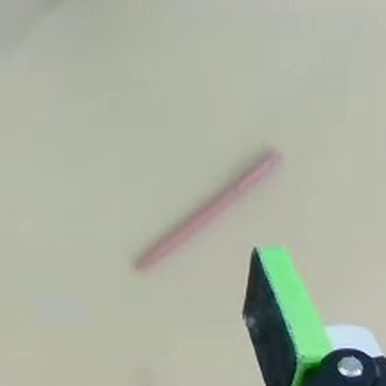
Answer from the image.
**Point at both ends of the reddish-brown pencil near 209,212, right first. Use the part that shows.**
280,154 and 136,267

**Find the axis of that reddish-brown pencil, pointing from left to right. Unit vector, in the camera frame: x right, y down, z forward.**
[0.78, -0.61, 0.13]

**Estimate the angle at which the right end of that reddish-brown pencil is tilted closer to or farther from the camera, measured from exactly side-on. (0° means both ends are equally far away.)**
Farther from the camera by 8 degrees

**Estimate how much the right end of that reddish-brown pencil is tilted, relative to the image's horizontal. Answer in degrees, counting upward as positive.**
38

